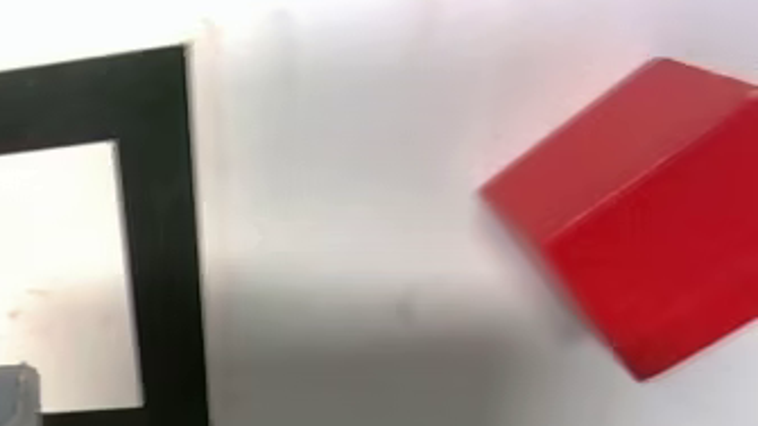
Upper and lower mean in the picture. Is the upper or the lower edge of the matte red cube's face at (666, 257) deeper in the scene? the lower edge
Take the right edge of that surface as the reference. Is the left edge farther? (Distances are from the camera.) no
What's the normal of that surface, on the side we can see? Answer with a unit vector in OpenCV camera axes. x=0.19, y=0.31, z=-0.93
